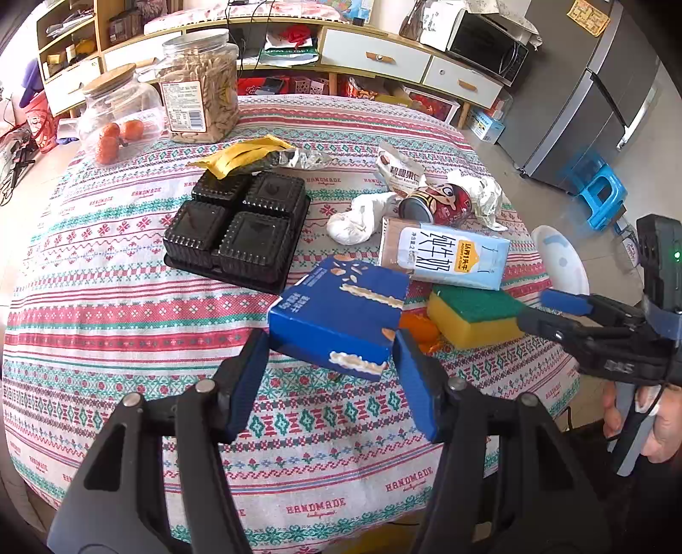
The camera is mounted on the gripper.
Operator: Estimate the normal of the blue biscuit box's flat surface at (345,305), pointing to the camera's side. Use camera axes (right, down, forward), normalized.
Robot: (0.22, -0.87, -0.44)
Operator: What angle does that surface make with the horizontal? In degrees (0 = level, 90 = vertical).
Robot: 34 degrees.
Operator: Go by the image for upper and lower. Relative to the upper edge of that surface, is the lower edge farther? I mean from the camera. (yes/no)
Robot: No.
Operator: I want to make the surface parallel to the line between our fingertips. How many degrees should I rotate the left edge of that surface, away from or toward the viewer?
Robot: Turn it 11 degrees away from the viewer.
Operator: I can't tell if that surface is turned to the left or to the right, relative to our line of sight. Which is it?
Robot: To the right.
